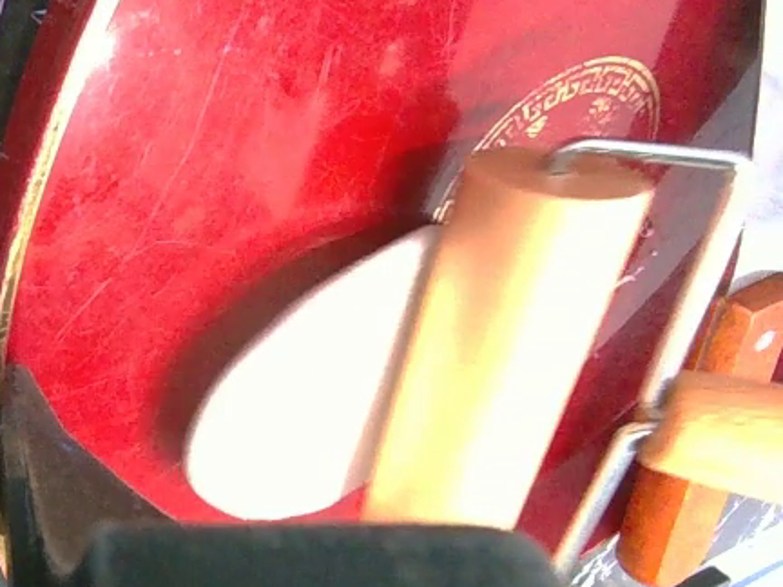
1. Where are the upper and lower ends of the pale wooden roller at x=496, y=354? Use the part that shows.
x=572, y=151 and x=422, y=546
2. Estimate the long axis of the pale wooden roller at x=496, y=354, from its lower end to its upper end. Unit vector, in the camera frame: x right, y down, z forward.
(0.23, -0.88, -0.41)
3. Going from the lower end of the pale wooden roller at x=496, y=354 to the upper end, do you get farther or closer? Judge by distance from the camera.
closer
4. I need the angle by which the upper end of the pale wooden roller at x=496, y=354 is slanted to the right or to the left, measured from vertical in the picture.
21 deg right
